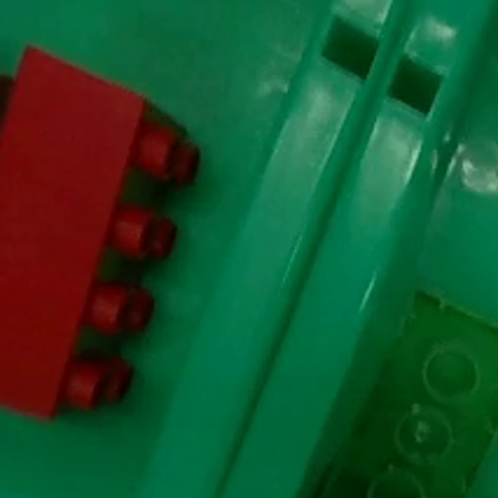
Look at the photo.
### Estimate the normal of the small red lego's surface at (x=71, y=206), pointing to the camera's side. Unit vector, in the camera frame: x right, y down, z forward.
[-0.19, -0.06, -0.98]

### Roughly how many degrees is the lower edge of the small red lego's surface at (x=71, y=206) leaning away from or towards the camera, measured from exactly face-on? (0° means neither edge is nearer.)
Towards the camera by 5 degrees

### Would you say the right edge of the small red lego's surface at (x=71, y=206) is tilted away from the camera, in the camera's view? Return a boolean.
False

